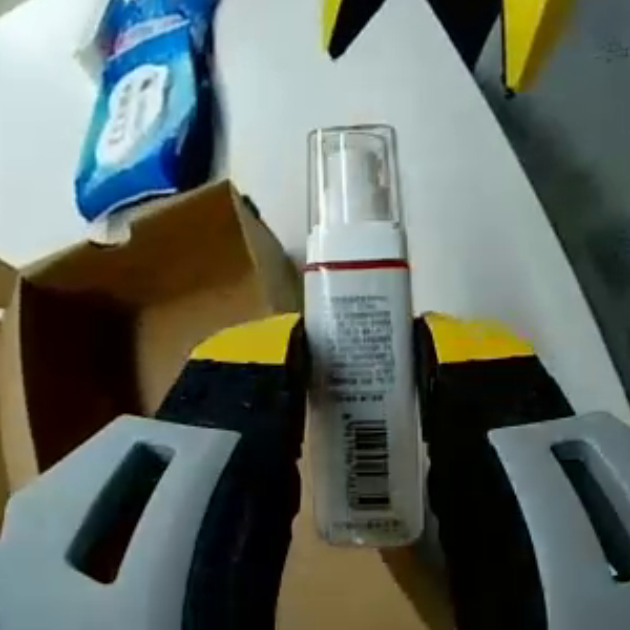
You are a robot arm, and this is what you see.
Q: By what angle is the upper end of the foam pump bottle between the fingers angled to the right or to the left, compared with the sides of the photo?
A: Left by 3 degrees.
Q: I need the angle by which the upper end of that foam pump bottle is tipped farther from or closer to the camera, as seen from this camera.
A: Farther by 5 degrees.
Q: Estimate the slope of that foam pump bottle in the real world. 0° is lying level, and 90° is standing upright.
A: 8 degrees.
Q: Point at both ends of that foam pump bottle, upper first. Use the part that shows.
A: (350, 126) and (372, 547)
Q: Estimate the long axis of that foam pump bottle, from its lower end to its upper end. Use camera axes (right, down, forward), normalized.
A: [-0.01, -0.99, 0.13]
